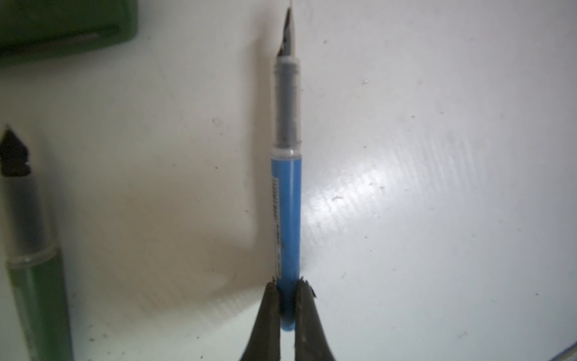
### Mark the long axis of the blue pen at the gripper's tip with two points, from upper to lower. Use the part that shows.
(285, 7) and (288, 330)

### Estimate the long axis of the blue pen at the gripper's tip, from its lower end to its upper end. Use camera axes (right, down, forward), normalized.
x=-0.01, y=-0.99, z=-0.12

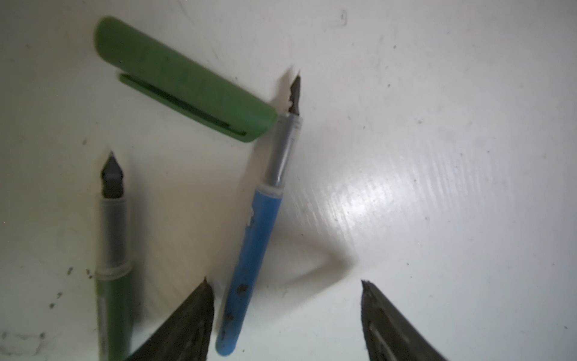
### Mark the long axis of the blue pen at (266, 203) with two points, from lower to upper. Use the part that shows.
(221, 355) and (303, 77)

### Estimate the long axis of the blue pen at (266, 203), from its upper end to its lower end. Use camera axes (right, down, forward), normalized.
x=-0.31, y=0.93, z=0.18

